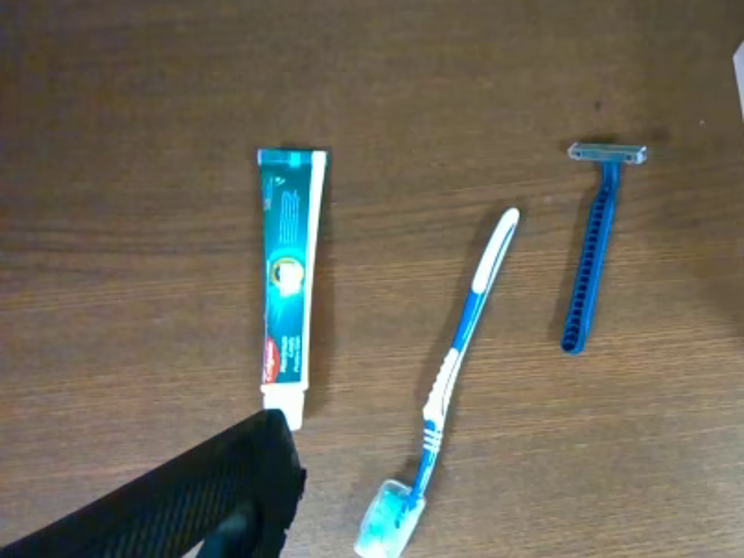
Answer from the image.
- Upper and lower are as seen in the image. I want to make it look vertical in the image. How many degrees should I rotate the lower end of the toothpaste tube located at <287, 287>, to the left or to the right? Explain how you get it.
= Ends: lower <282, 431>; upper <292, 149>
Result: Turn it 2° to the right.
